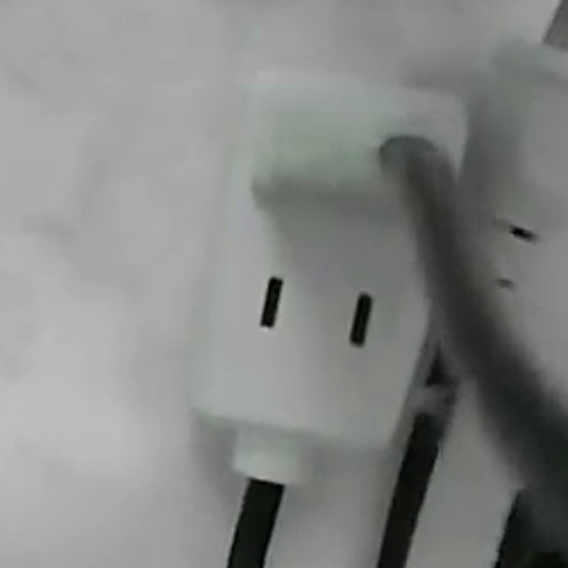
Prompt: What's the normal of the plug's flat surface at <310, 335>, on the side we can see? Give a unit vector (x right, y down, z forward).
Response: [0.00, 0.05, -1.00]

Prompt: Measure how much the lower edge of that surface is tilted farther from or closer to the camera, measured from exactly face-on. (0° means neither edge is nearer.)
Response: 6° farther from the camera

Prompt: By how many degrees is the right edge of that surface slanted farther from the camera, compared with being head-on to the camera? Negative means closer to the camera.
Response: 1

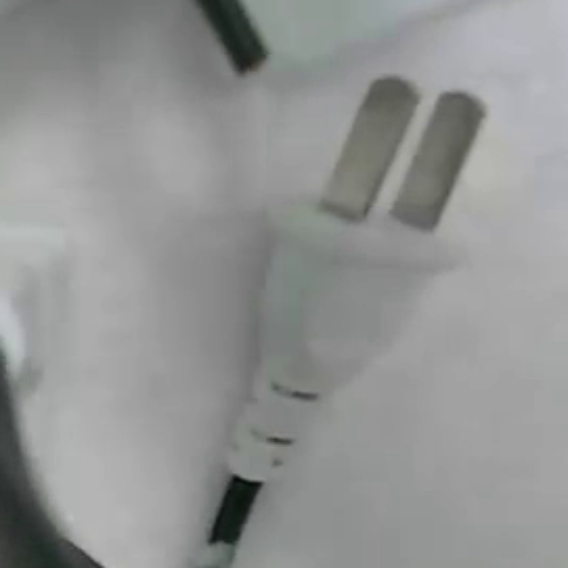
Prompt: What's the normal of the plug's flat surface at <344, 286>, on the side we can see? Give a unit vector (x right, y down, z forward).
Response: [0.28, 0.19, -0.94]

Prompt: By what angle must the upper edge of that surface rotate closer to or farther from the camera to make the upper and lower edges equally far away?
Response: turn it 12° farther from the camera

